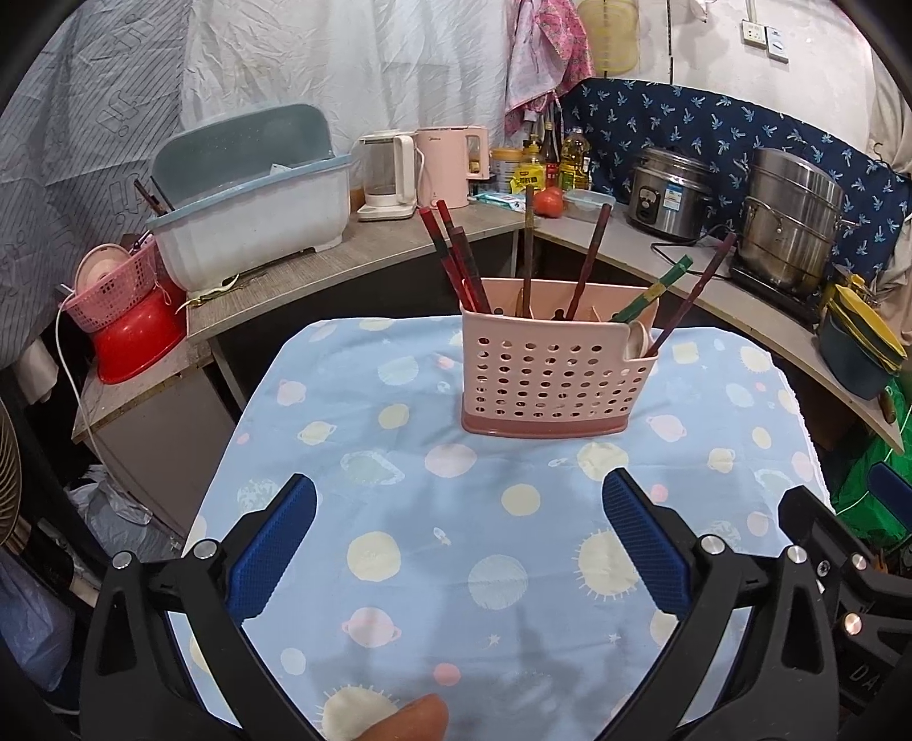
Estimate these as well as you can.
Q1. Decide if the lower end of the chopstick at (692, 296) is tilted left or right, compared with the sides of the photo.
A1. left

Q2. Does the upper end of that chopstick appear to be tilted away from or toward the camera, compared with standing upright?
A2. away

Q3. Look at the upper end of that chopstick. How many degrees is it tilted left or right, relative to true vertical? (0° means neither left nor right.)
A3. right by 17°

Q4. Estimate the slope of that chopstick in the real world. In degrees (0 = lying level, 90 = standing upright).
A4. 64°

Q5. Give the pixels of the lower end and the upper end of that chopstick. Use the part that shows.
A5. (646, 358) and (733, 233)

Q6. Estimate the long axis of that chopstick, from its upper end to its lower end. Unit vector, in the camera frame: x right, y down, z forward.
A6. x=-0.41, y=0.73, z=0.55

